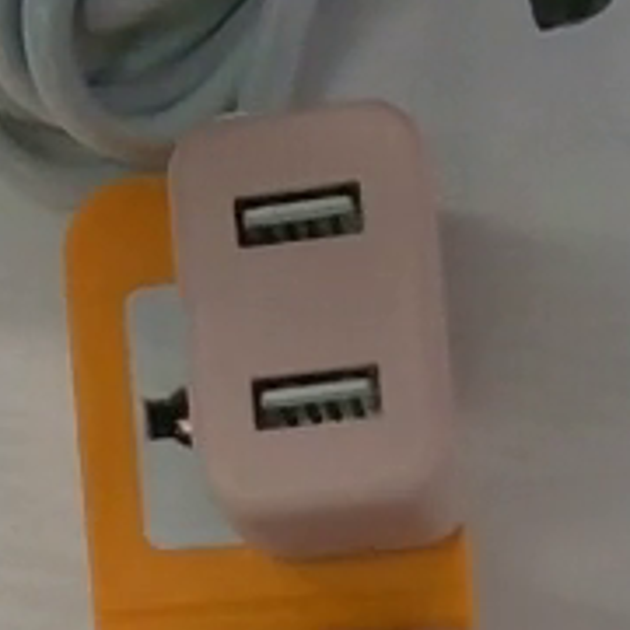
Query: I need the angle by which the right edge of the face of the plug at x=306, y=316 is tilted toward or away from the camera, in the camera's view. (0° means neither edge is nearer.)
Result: 6 degrees toward the camera
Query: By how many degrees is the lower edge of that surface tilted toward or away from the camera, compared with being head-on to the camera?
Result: 16 degrees toward the camera
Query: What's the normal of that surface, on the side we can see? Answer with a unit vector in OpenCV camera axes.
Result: [-0.10, -0.28, -0.95]
